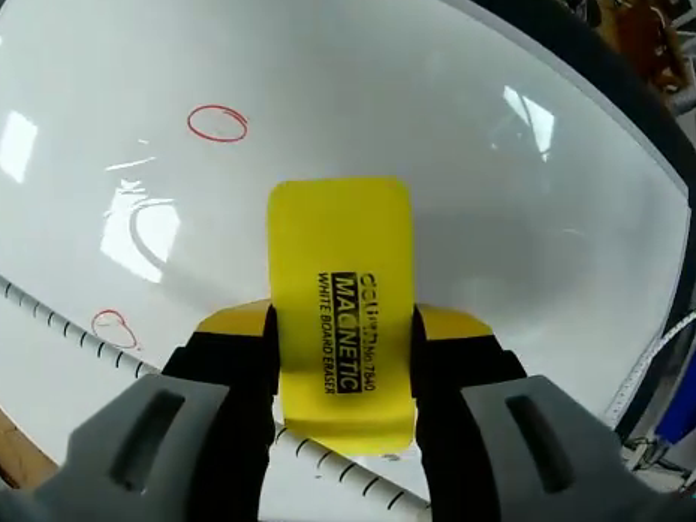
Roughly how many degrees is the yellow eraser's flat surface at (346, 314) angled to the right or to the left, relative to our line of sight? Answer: Right by 1°.
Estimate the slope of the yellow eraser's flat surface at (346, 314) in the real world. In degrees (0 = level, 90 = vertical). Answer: 7°.
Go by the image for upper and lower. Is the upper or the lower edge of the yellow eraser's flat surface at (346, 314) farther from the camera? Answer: Lower.
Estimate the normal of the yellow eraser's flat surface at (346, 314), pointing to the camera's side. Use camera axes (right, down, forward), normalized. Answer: (0.02, 0.08, -1.00)
